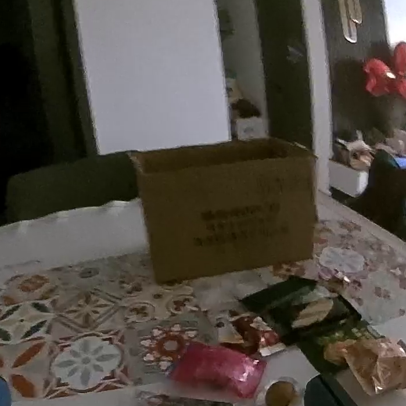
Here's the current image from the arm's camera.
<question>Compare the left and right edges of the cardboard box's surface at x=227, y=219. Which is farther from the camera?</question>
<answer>Right.</answer>
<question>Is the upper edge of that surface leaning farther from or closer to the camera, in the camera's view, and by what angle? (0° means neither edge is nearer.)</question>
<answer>23° closer.</answer>
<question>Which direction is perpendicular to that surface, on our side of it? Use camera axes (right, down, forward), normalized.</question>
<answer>x=0.21, y=0.33, z=-0.92</answer>
